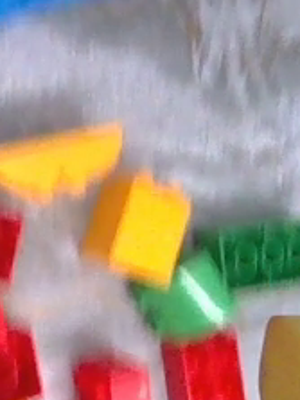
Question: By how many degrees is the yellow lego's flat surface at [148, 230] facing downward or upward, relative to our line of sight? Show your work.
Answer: Normal (right, down, forward): [0.51, 0.02, -0.86]
Result: Down by 4 degrees.

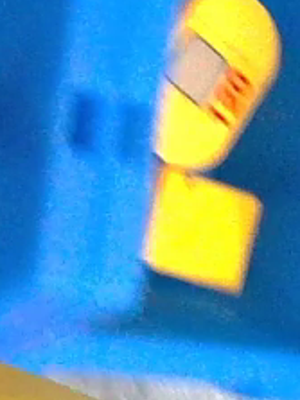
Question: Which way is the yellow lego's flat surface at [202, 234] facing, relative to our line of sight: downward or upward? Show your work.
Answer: Normal (right, down, forward): [0.67, 0.10, -0.73]
Result: Down.

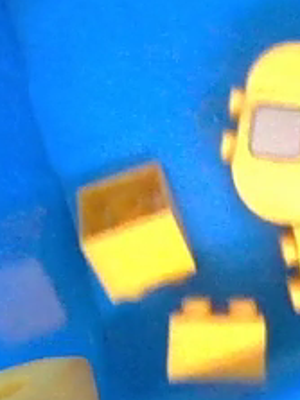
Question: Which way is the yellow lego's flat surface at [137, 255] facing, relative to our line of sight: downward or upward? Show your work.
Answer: Normal (right, down, forward): [0.12, 0.52, -0.84]
Result: Down.

